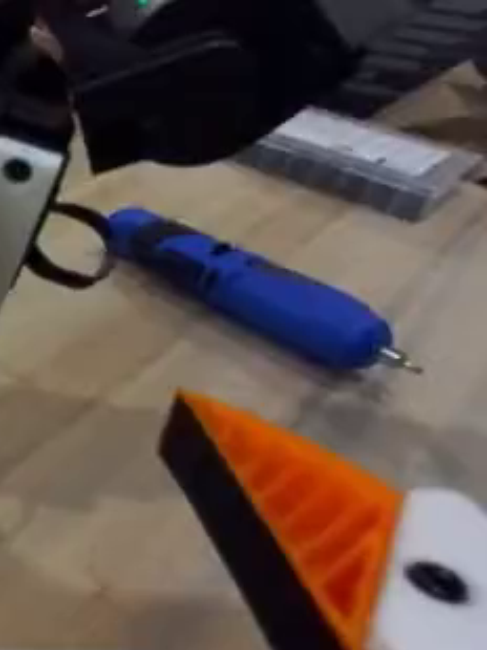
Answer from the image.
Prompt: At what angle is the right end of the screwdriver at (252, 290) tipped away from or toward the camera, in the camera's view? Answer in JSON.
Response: {"direction": "toward", "degrees": 21}

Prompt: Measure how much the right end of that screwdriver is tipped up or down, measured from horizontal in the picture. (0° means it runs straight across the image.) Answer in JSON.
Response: {"direction": "down", "degrees": 27}

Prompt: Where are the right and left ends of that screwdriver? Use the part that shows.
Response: (418, 375) and (109, 217)

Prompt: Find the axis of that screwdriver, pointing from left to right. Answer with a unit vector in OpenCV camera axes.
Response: (0.79, 0.51, -0.33)

